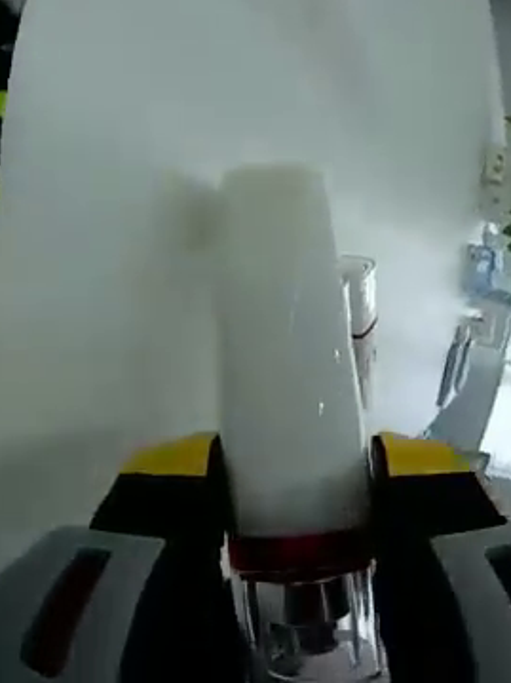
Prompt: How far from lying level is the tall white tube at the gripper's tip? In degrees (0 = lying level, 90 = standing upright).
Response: 31°

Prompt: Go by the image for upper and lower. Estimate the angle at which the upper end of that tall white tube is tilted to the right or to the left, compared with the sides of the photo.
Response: left by 6°

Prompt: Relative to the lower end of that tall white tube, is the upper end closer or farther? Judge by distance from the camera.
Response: farther

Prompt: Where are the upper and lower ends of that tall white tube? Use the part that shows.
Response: column 264, row 165 and column 306, row 536

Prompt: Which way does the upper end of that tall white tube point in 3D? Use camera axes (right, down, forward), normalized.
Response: [-0.07, -0.93, 0.35]

